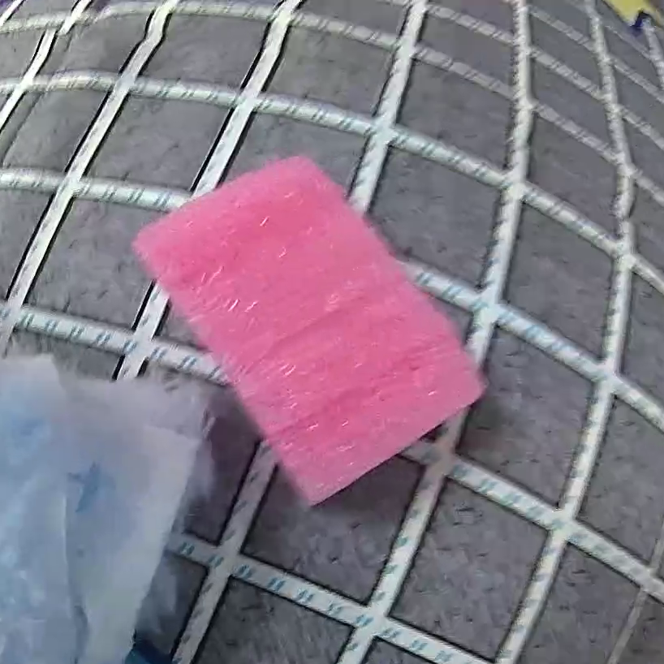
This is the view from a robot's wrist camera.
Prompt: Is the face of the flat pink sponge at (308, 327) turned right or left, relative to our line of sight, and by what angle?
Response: Right by 2 degrees

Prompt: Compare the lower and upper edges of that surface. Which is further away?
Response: Upper

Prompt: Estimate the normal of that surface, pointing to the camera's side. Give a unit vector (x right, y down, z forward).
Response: [0.08, -0.26, -0.96]

